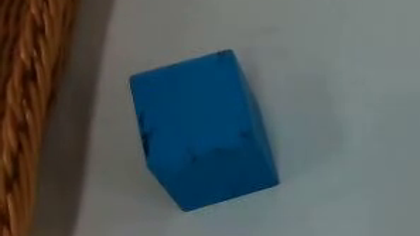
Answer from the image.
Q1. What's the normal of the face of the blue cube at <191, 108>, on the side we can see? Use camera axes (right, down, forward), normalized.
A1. x=-0.27, y=-0.51, z=-0.82

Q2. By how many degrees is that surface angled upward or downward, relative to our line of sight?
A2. Up by 32 deg.

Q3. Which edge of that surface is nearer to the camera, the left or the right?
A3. Right.

